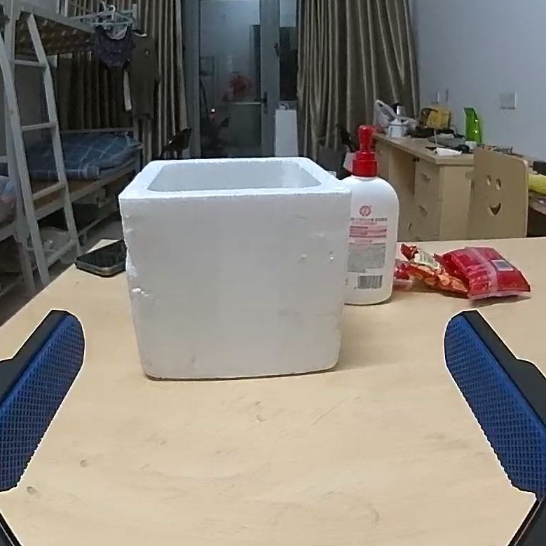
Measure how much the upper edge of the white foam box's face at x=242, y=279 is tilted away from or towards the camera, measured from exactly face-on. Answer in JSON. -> {"direction": "towards", "degrees": 24}
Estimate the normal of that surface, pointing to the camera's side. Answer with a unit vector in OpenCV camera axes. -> [0.13, 0.39, -0.91]
